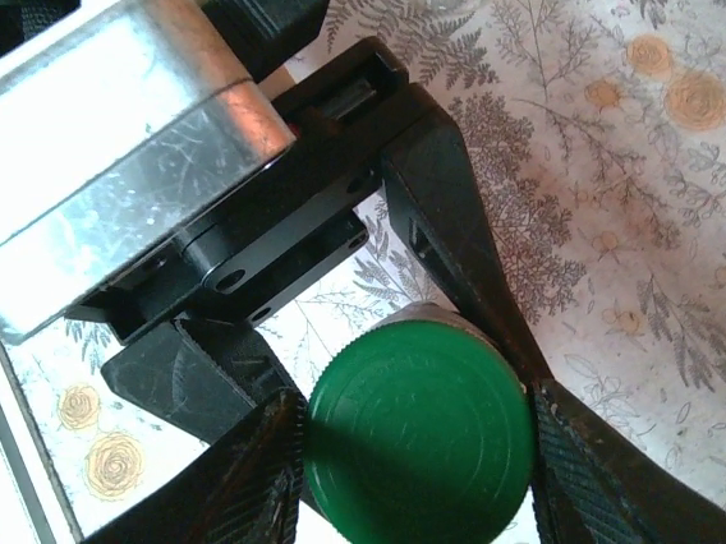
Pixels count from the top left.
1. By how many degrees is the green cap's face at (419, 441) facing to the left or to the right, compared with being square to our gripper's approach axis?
Left by 3°.
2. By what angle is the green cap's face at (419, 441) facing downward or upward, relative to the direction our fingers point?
Up by 34°.
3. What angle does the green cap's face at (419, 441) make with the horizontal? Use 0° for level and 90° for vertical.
4°.
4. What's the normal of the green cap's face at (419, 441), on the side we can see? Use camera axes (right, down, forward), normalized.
(-0.14, -0.06, -0.99)
